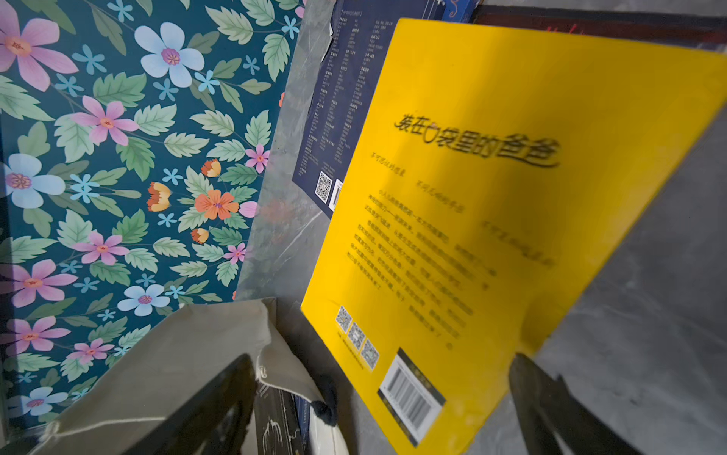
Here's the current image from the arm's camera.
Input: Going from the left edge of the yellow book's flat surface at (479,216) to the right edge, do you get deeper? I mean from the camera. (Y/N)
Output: N
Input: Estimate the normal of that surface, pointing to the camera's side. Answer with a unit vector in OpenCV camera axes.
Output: x=-0.68, y=-0.03, z=-0.73
